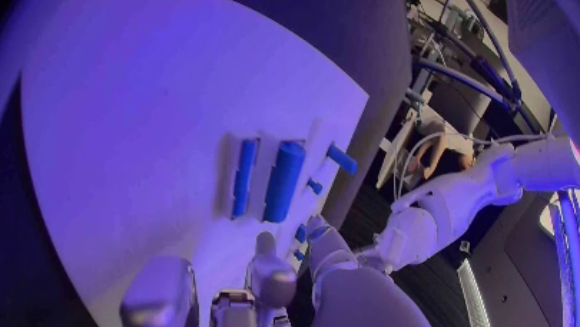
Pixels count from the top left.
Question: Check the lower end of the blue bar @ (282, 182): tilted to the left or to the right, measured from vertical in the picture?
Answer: to the left

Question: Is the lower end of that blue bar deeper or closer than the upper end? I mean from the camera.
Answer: deeper

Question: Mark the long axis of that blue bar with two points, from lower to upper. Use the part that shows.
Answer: (272, 222) and (294, 141)

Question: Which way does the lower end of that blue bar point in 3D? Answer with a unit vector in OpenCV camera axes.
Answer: x=-0.30, y=0.85, z=0.44

